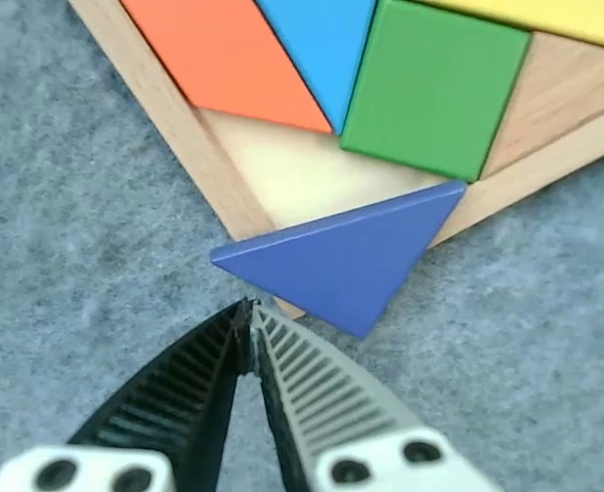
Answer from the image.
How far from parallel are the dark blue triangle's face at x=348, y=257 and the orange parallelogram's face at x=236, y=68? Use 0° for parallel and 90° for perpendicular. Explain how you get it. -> Normal (right, down, forward): (0.00, 0.33, -0.94)
Other normal: (-0.03, 0.33, -0.94)
Result: 1 degree
